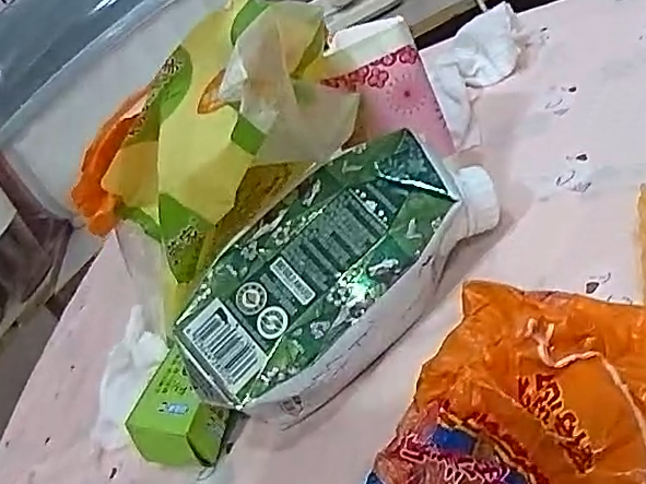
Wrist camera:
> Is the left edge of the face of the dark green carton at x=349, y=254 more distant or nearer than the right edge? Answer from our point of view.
more distant
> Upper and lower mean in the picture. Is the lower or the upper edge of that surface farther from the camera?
the upper edge
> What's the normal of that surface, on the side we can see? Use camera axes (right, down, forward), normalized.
(-0.18, -0.36, -0.91)
